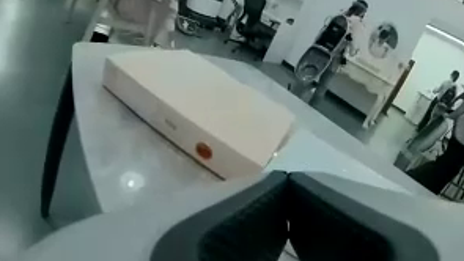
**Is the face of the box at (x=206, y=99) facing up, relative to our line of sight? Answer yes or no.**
yes

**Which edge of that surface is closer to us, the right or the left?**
left

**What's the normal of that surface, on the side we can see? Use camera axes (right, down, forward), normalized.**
x=0.36, y=-0.77, z=-0.52

